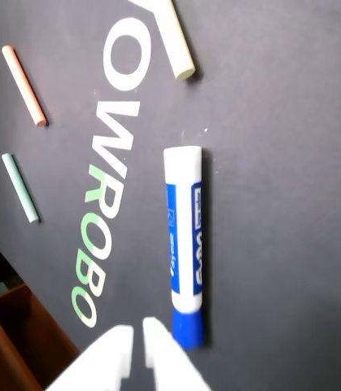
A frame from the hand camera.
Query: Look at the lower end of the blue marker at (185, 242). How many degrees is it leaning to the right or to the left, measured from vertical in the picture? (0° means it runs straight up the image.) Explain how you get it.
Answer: Ends: lower (186, 349); upper (184, 146)
Result: to the right by 1 degree
